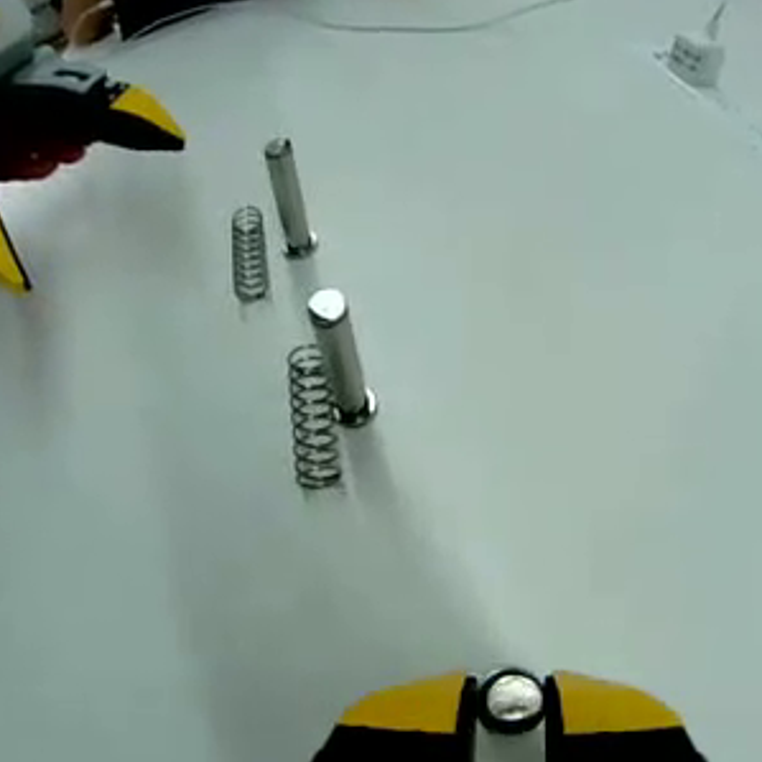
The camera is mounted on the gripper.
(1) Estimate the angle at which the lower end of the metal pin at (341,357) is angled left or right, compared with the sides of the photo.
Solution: right by 16 degrees
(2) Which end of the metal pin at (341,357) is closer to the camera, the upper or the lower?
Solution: the upper end
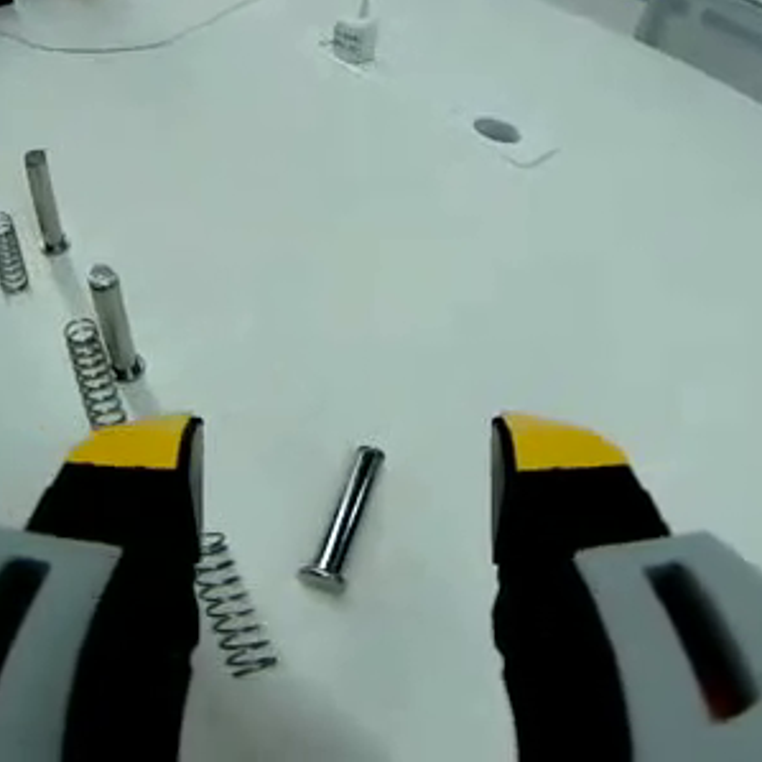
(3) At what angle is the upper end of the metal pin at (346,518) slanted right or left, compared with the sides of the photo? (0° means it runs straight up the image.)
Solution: right by 20 degrees
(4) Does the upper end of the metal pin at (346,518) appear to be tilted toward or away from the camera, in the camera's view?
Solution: away from the camera
